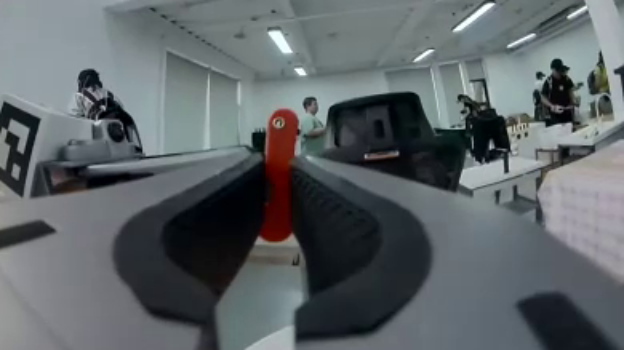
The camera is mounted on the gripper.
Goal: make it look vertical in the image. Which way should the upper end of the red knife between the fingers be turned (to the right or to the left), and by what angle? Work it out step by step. Ends: upper <282, 109>; lower <276, 242>
Result: turn it 2° to the left
